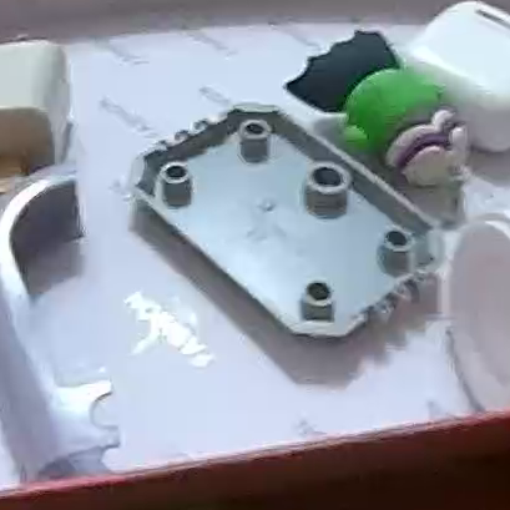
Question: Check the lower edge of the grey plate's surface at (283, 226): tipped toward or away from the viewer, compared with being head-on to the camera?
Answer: toward the viewer

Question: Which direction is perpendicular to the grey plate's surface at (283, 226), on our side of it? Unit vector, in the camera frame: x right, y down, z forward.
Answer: (0.01, -0.64, -0.77)

